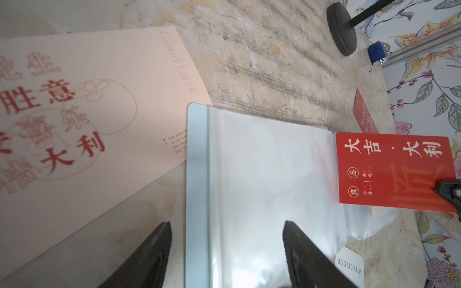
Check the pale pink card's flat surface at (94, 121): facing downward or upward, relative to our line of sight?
Up.
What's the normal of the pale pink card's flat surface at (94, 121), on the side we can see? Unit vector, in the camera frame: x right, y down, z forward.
x=0.58, y=-0.15, z=-0.80
